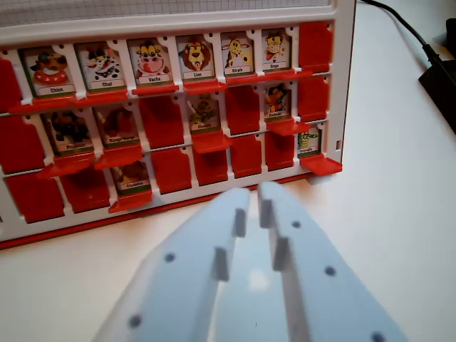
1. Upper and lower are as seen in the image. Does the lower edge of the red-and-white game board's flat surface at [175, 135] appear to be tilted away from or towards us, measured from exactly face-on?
Away.
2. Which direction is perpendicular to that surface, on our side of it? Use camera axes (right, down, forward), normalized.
(0.27, 0.32, -0.91)
